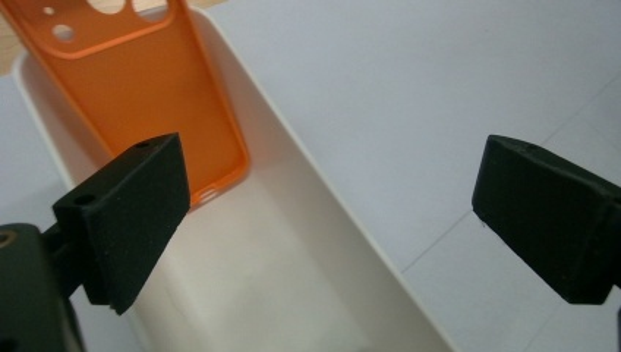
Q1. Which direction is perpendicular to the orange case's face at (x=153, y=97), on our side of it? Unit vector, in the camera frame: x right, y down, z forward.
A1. [0.55, 0.44, -0.71]

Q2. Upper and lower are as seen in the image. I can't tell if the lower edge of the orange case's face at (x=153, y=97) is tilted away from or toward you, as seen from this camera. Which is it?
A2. away

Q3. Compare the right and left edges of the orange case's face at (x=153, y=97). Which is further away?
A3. the right edge

